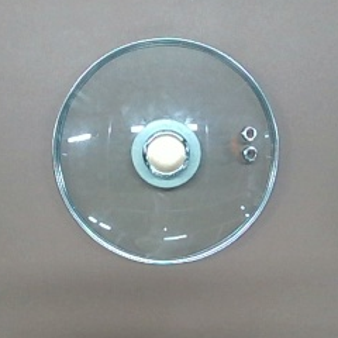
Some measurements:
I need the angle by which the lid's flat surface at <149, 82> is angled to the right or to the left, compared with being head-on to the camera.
to the left by 2°
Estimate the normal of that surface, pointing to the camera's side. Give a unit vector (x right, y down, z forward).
x=0.01, y=0.04, z=-1.00
